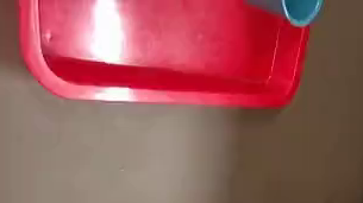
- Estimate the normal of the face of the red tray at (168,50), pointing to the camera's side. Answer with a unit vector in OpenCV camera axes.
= x=0.65, y=0.26, z=-0.72
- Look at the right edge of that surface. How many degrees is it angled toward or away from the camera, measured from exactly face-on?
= 40 deg away from the camera
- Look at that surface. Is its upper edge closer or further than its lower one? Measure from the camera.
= closer
